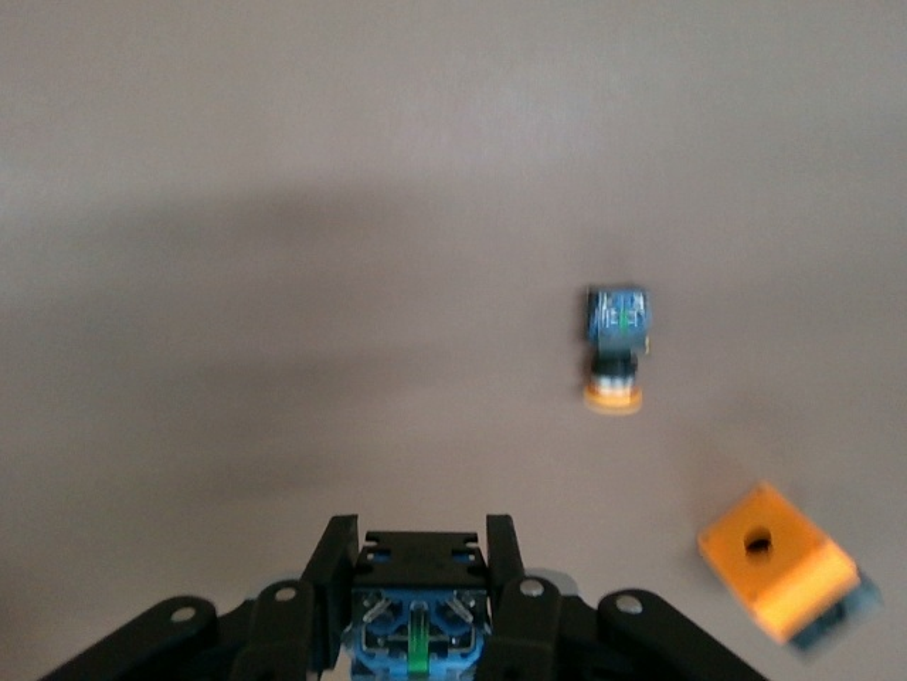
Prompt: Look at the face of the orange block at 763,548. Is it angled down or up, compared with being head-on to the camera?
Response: up

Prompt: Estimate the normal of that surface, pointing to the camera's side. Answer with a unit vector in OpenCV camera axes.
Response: x=-0.73, y=-0.63, z=-0.29

